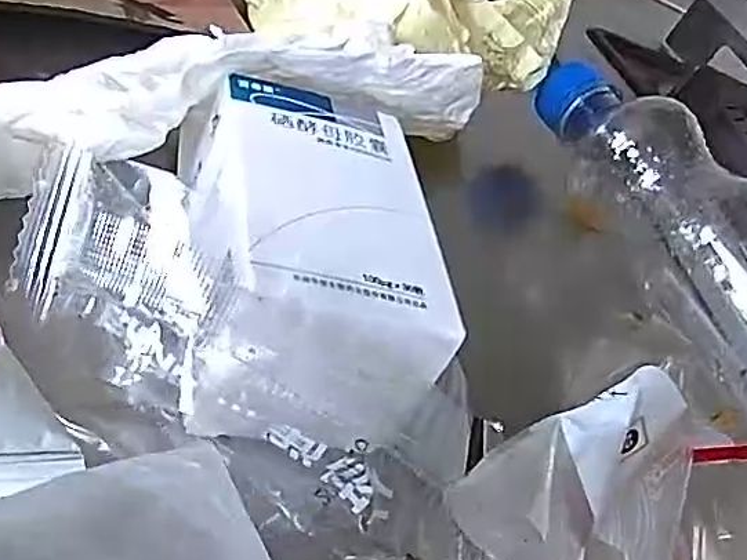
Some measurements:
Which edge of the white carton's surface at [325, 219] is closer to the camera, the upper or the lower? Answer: Lower
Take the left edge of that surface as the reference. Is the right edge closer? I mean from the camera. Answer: No
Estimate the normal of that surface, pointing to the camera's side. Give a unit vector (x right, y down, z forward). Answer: [0.43, -0.64, -0.64]
